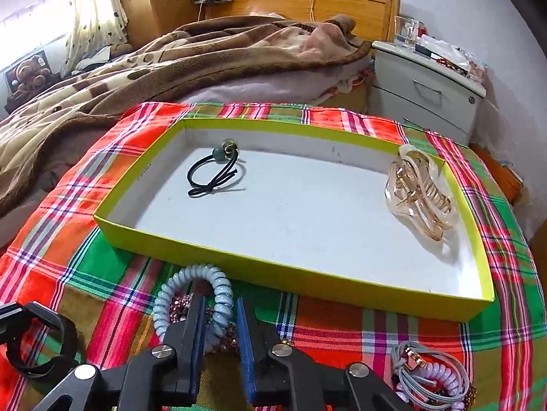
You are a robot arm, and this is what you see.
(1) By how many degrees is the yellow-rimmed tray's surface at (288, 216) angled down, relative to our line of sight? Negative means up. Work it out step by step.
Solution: Normal (right, down, forward): (0.04, -0.71, -0.71)
Result: -43
